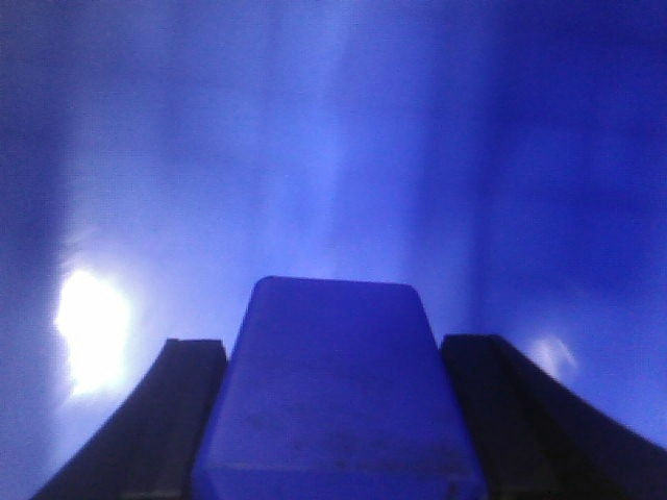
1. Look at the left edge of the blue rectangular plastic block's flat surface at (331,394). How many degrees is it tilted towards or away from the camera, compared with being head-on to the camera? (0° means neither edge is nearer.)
Towards by 3°
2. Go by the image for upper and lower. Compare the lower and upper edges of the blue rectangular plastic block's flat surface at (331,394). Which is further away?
Upper
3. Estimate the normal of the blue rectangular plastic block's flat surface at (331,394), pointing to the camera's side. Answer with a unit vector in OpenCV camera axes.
[0.03, -0.90, -0.44]
